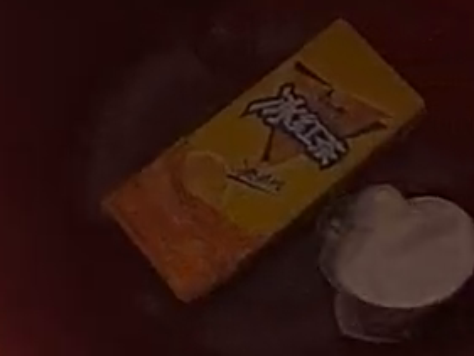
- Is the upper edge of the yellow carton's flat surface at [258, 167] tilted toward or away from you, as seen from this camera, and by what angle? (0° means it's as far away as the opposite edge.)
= 12° away from me.
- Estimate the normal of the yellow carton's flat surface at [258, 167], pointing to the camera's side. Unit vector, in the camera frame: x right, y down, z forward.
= x=-0.10, y=-0.21, z=-0.97
